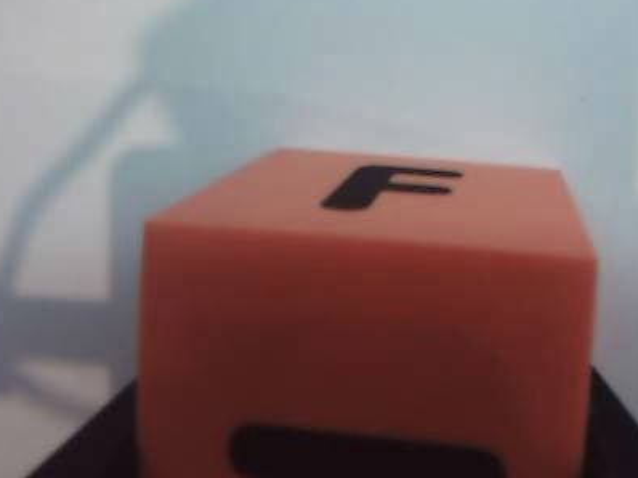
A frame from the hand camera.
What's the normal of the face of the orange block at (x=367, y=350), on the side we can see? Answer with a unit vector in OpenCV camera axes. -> x=-0.21, y=0.23, z=-0.95
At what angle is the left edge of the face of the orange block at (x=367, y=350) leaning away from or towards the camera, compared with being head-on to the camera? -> 9° away.
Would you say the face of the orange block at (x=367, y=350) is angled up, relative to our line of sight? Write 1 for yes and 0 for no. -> 0
